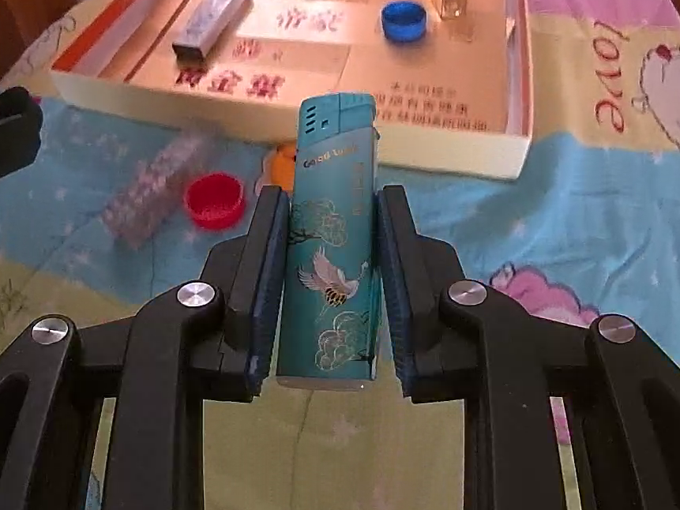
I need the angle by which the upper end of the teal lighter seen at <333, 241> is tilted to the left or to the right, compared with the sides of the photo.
To the right by 3 degrees.

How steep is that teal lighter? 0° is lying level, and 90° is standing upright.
5 degrees.

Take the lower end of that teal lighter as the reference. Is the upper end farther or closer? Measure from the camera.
Farther.

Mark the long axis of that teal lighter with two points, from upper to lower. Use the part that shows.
<340, 91> and <326, 388>

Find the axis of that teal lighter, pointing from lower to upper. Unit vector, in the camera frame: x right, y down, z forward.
[0.04, -0.92, 0.39]

